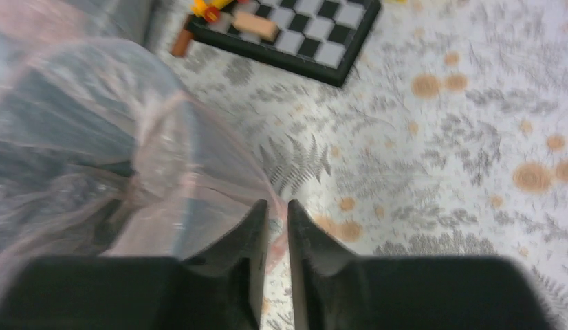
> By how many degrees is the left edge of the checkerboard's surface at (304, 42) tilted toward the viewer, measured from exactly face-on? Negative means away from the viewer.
-15
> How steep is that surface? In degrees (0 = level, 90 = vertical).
1 deg
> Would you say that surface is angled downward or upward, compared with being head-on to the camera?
up
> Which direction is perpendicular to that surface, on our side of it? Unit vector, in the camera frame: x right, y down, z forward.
x=-0.27, y=-0.21, z=-0.94
